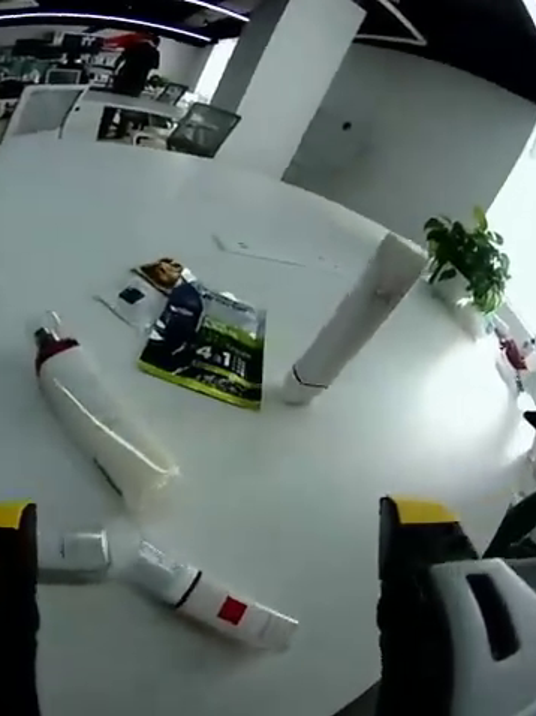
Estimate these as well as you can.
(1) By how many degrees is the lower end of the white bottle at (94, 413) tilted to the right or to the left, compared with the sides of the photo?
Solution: right by 35°
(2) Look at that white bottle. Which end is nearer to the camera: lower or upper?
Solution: lower
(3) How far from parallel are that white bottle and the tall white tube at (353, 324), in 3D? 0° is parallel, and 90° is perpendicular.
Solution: 89°
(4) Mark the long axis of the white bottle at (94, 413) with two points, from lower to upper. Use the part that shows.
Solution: (158, 494) and (39, 327)
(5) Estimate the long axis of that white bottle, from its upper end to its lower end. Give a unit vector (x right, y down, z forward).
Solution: [0.71, 0.69, -0.17]
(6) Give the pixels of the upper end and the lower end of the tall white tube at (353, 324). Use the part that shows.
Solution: (413, 242) and (287, 402)
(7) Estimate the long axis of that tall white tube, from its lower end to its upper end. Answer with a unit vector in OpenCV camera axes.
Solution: [0.44, -0.65, -0.62]
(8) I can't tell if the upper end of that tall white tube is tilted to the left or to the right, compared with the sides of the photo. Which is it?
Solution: right
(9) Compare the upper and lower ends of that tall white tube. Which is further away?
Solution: lower
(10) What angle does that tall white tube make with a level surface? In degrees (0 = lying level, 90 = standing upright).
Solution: 89°
